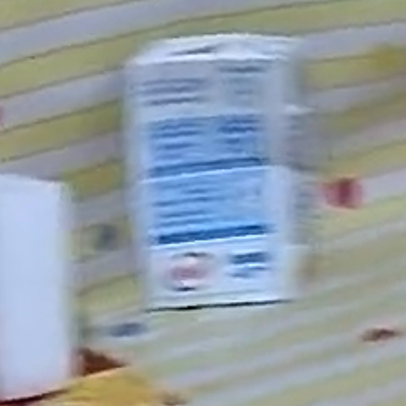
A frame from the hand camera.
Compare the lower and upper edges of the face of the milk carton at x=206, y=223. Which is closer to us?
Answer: Upper
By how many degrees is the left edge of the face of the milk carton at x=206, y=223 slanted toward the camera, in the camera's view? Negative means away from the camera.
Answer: -7
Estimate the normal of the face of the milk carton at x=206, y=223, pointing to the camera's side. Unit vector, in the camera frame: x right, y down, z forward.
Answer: [-0.12, 0.29, -0.95]
